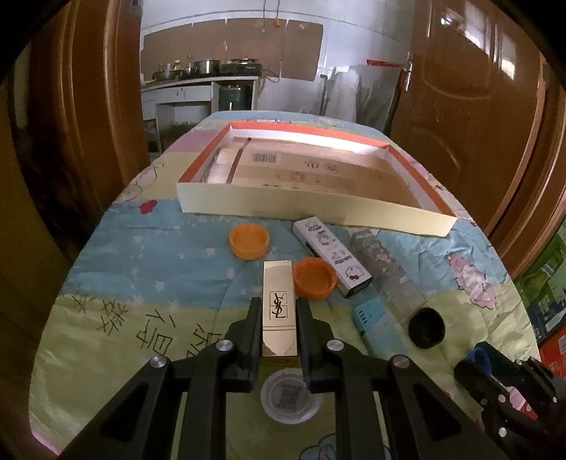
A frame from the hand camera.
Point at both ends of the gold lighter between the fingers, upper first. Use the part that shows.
278,260 and 279,356
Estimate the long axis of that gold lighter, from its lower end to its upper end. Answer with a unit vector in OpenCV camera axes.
[-0.02, -0.70, 0.71]
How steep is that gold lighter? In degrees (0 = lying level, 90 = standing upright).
2 degrees
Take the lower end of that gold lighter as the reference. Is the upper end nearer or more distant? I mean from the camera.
more distant
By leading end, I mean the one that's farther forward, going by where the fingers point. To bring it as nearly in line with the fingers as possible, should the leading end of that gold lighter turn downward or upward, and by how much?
turn it 34 degrees down
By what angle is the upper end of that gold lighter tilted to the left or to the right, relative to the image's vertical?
0 degrees
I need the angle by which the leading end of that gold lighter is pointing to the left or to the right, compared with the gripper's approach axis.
0 degrees
